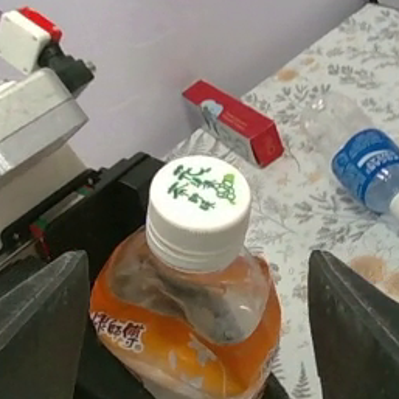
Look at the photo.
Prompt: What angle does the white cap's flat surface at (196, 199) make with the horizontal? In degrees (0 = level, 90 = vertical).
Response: 25°.

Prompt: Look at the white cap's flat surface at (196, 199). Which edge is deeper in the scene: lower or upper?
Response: Upper.

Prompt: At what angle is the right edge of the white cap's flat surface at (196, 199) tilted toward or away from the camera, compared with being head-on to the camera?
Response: 0°.

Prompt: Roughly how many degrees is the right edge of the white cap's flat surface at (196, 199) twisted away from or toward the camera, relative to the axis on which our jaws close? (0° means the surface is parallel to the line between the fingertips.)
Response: Away by 1°.

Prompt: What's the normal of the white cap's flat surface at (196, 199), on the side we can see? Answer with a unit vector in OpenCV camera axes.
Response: (0.01, -0.64, -0.77)

